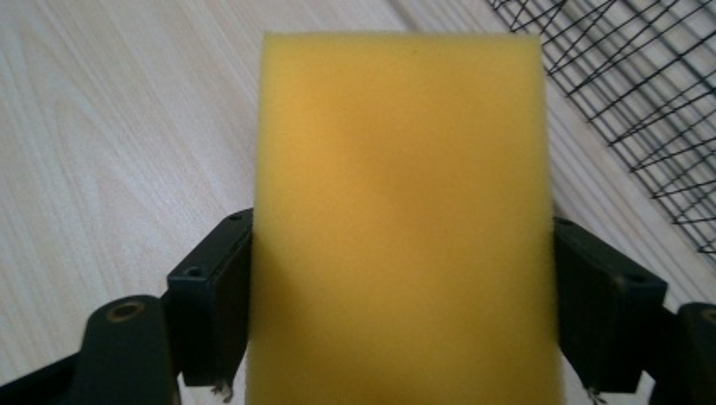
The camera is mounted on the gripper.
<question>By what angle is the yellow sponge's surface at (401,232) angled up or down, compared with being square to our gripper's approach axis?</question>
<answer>23 degrees up</answer>
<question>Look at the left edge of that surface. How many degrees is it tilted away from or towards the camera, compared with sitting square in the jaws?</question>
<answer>0 degrees</answer>
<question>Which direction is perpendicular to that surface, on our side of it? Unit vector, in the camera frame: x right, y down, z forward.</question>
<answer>[0.01, -0.10, -1.00]</answer>
